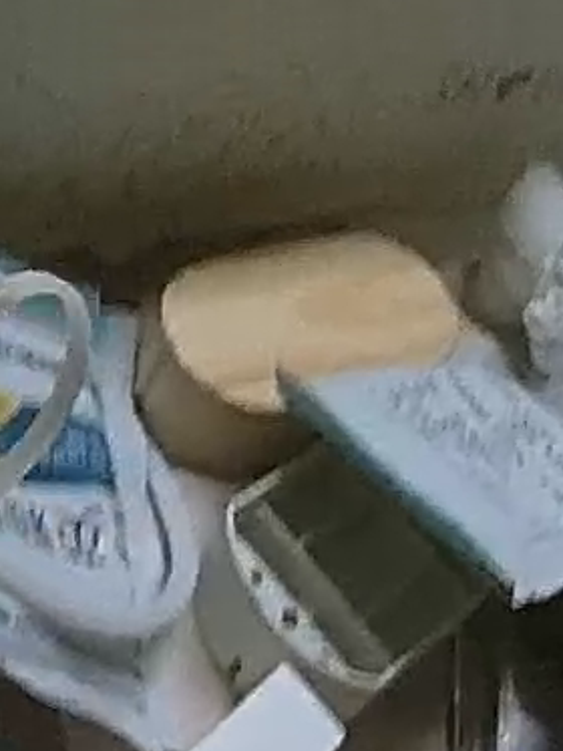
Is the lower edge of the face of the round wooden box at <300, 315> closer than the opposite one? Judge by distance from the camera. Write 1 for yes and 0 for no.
1
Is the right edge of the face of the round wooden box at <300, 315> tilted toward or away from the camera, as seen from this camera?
Away from the camera.
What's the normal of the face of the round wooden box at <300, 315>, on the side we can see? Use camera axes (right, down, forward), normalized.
x=0.45, y=-0.57, z=-0.69
